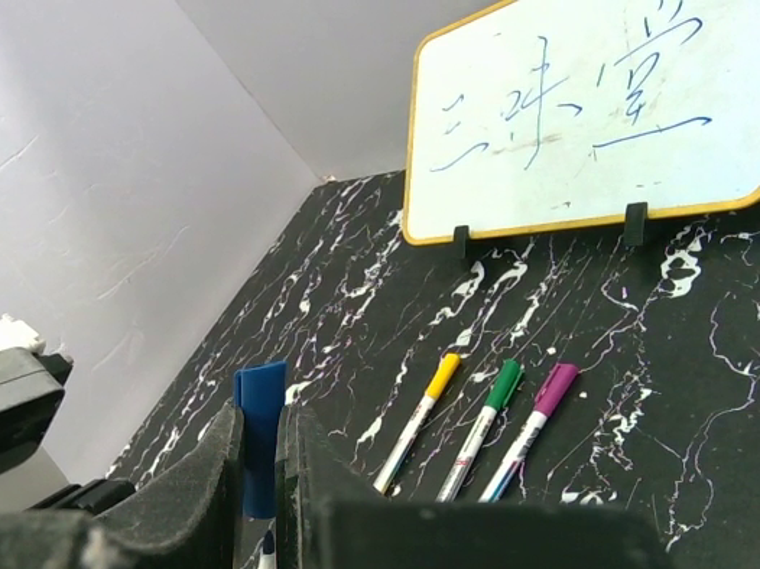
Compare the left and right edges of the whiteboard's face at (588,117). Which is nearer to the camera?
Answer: Right
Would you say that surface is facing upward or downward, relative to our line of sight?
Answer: Up
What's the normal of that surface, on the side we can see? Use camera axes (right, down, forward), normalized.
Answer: x=-0.67, y=-0.16, z=-0.73
